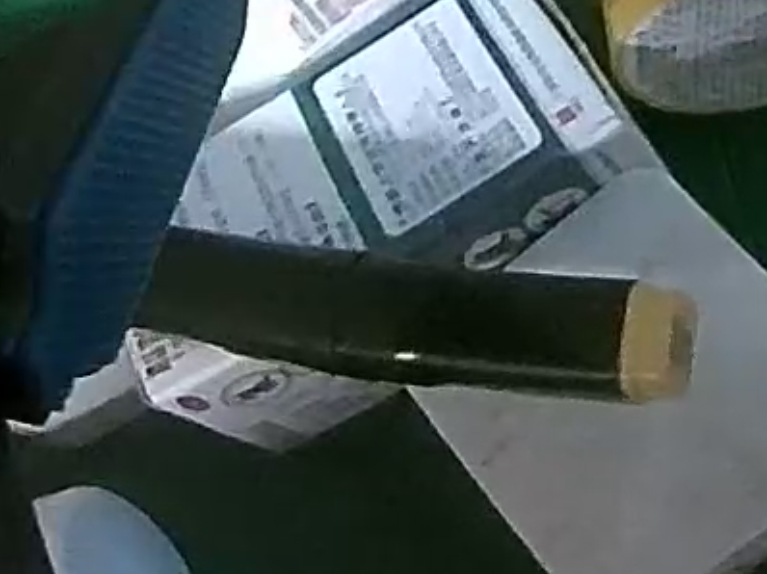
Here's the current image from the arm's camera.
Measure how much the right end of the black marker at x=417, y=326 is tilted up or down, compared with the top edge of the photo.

down by 7 degrees

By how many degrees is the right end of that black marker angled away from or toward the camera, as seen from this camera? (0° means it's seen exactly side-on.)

toward by 33 degrees

